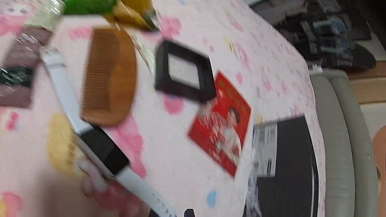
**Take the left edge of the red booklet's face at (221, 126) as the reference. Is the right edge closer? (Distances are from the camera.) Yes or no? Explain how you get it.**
Normal (right, down, forward): x=0.64, y=-0.34, z=-0.69
Result: no

